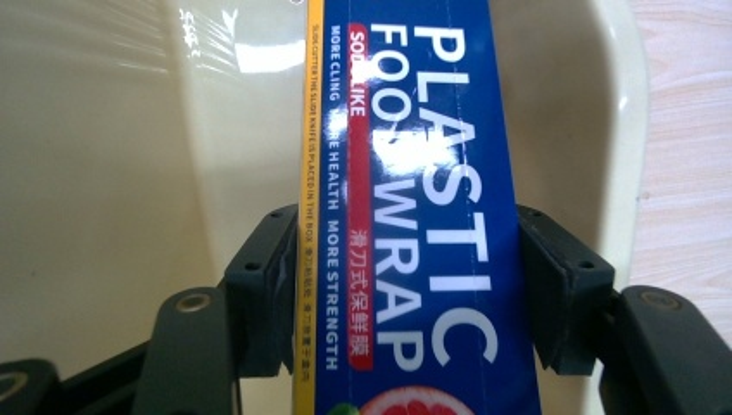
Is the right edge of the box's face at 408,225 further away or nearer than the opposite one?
further away
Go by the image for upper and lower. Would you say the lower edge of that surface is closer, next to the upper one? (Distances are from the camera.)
yes
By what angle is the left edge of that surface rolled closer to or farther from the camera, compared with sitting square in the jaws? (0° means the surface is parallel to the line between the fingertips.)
4 degrees closer to the camera
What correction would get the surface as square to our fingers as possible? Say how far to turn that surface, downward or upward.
turn it 29 degrees downward
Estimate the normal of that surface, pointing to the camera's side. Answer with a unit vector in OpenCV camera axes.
x=0.07, y=-0.20, z=-0.98
